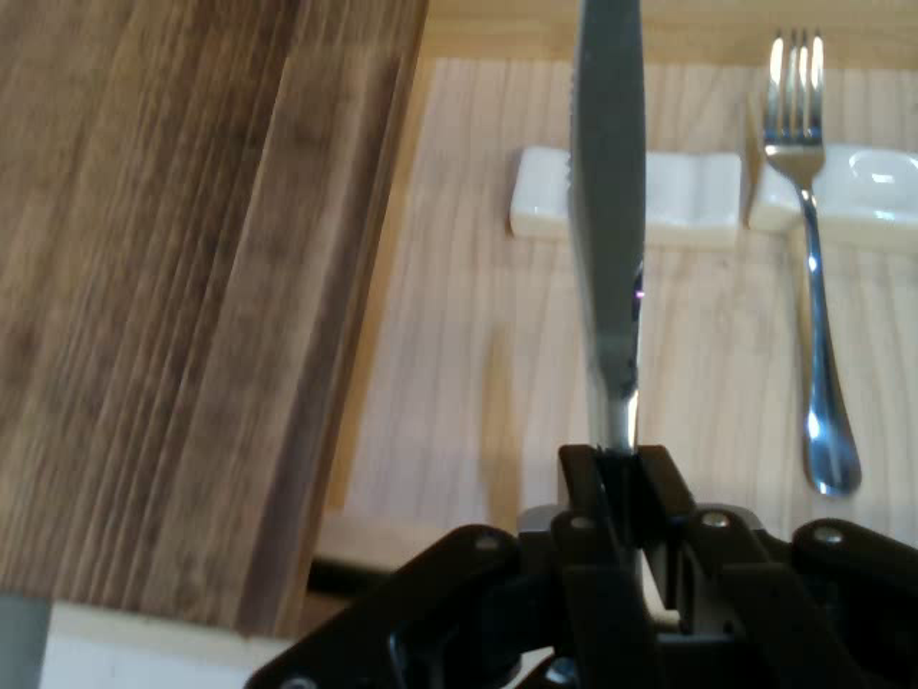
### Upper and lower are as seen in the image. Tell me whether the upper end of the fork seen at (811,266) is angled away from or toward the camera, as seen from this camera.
Away from the camera.

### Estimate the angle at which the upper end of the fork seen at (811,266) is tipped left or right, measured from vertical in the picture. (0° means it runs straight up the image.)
Left by 6°.

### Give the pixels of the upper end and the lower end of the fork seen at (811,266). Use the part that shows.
(787,31) and (835,496)

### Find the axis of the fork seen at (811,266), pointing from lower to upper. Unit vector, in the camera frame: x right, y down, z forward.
[0.02, -0.96, 0.28]

